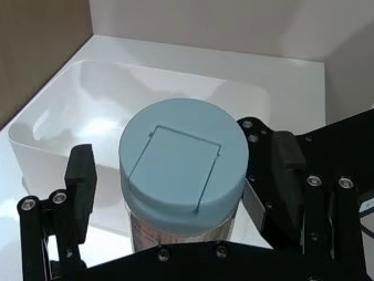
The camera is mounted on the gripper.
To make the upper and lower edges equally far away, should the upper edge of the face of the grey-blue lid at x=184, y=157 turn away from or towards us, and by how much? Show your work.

Normal (right, down, forward): [0.00, -0.61, -0.79]
Result: Turn it towards us by 36 degrees.

